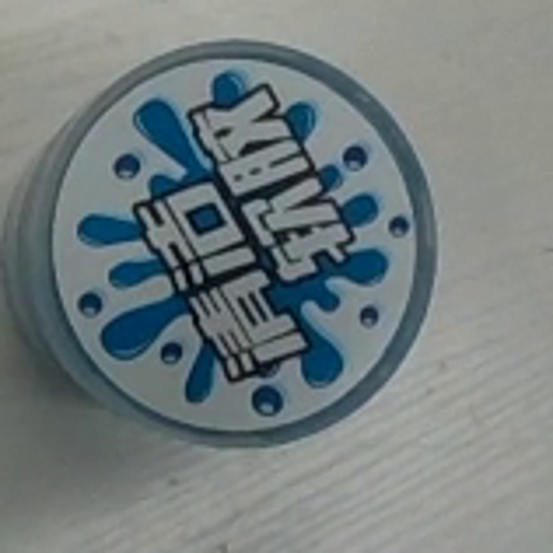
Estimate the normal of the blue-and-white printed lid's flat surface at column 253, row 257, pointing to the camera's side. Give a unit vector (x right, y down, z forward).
x=0.27, y=0.00, z=-0.96

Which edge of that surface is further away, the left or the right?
The right edge

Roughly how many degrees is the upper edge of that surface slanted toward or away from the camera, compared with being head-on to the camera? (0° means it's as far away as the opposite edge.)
Away from the camera by 1 degree

